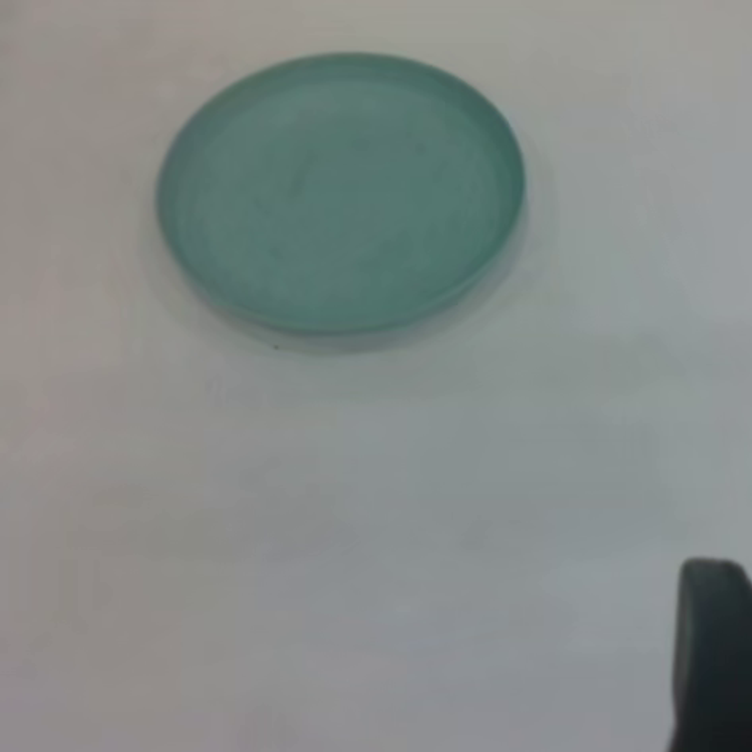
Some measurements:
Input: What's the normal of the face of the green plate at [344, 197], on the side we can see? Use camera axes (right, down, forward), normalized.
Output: x=-0.09, y=-0.52, z=-0.85
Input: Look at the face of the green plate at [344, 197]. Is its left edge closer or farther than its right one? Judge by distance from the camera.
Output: farther
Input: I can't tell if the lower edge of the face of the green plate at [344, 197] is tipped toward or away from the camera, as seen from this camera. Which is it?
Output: toward the camera
